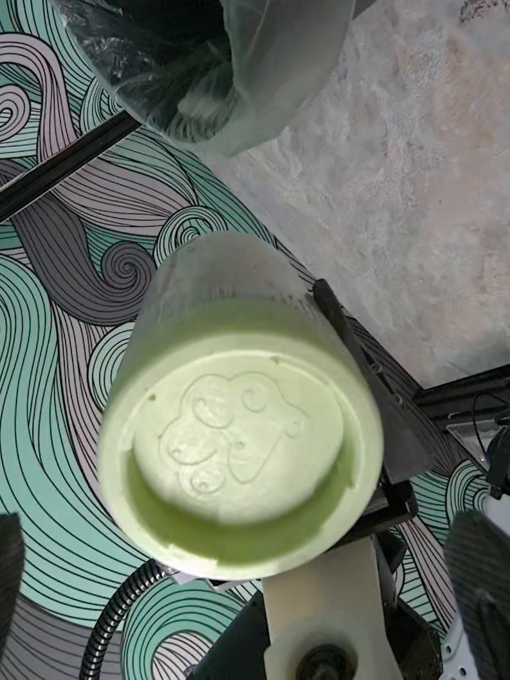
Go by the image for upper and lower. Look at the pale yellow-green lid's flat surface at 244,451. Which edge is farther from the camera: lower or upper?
lower

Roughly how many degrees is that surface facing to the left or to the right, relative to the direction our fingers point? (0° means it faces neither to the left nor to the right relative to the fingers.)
4° right

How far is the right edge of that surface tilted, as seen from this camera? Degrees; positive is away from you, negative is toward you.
7

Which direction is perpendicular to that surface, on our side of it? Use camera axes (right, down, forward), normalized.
x=0.12, y=0.42, z=-0.90

